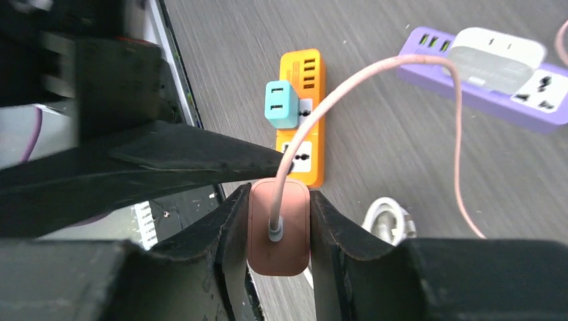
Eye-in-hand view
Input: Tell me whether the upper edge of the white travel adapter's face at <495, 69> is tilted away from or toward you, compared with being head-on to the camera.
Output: toward me
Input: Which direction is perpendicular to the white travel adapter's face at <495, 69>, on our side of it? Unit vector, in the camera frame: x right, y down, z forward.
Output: x=-0.49, y=0.87, z=-0.05
